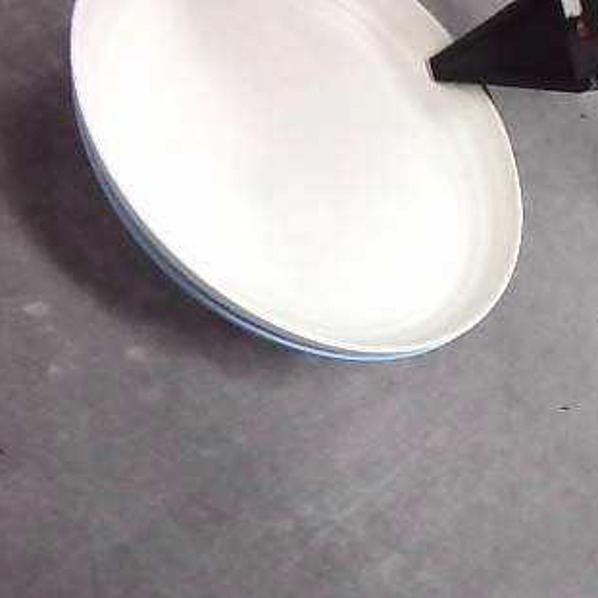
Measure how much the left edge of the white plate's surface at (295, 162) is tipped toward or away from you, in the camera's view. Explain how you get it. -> Normal (right, down, forward): (0.36, -0.39, -0.85)
Result: toward me by 25 degrees
